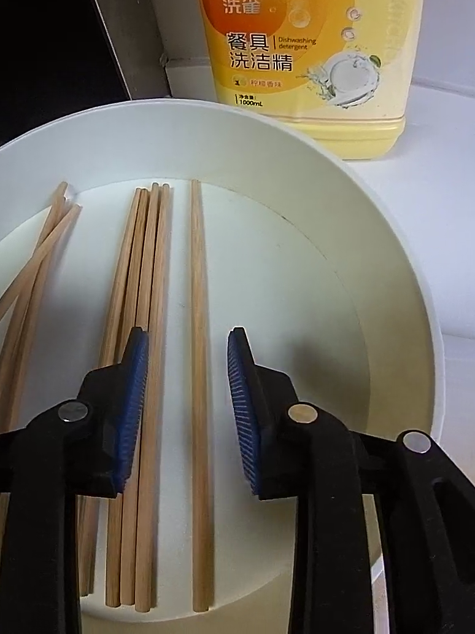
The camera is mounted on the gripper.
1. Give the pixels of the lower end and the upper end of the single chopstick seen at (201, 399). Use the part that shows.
(203, 611) and (196, 180)
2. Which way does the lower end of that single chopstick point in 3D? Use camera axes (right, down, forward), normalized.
[0.07, 0.92, -0.39]
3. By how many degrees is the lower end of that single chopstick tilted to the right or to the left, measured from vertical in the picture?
Right by 1°.
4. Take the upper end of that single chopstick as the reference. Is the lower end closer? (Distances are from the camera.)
Yep.
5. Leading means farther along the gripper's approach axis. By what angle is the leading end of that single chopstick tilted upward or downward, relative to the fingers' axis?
Up by 42°.
